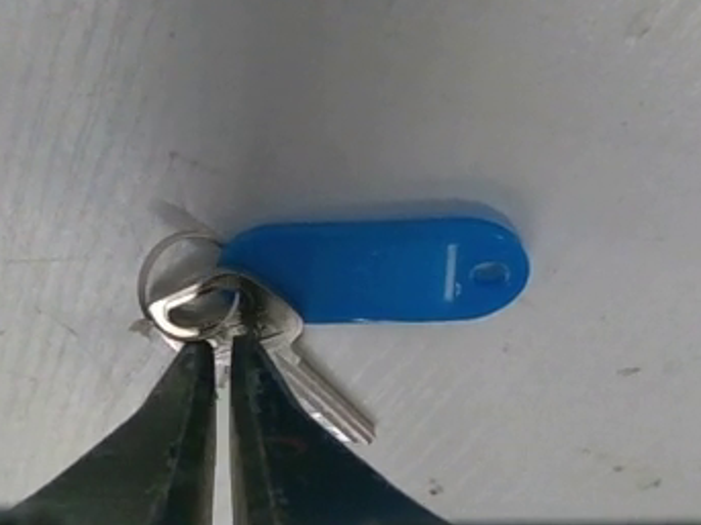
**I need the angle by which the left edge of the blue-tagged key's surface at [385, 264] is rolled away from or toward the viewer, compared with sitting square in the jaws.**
7 degrees away

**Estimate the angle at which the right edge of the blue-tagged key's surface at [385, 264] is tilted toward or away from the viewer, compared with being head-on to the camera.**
2 degrees away

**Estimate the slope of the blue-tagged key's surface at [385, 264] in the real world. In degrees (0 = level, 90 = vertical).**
4 degrees

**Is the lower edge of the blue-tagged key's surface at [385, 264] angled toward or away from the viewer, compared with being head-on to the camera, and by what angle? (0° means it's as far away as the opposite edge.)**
37 degrees away

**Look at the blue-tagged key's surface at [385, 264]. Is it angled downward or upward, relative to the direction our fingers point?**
up

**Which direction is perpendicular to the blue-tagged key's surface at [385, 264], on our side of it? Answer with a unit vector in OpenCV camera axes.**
(-0.01, 0.60, -0.80)

